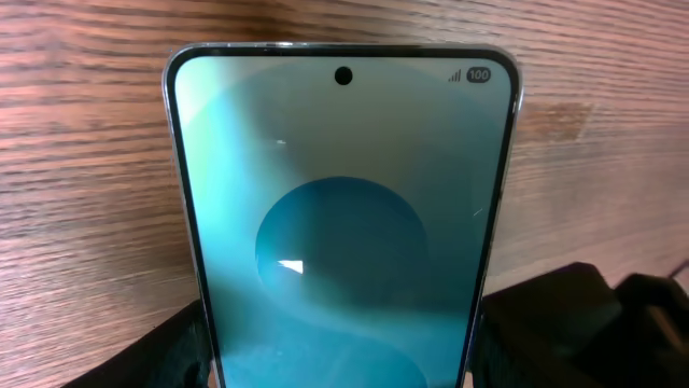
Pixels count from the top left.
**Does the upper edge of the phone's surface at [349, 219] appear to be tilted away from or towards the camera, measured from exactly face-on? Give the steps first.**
Normal (right, down, forward): [0.06, 0.38, -0.92]
Result: Towards

